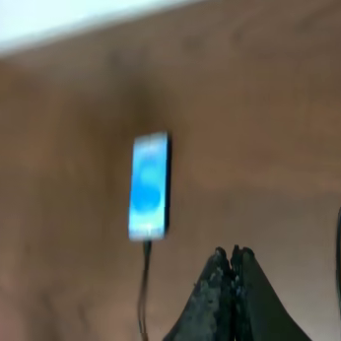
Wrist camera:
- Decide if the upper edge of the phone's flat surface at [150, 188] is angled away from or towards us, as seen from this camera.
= Away from us.
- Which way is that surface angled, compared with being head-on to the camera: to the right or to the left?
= To the left.
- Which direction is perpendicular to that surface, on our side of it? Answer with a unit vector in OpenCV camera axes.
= x=-0.59, y=-0.22, z=-0.78
